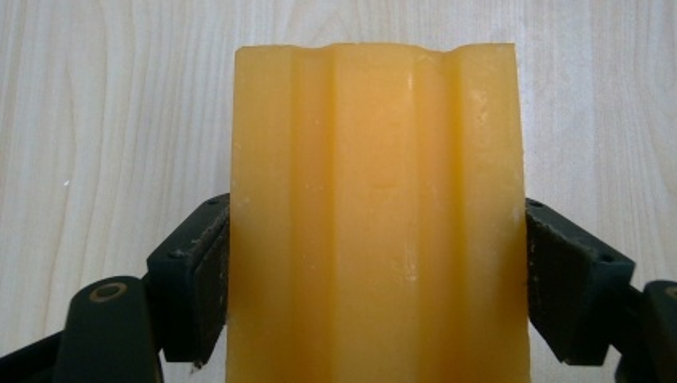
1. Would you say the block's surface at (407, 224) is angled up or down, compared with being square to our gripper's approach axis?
Up
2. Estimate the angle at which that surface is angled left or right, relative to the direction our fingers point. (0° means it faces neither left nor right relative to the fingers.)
Right by 2 degrees
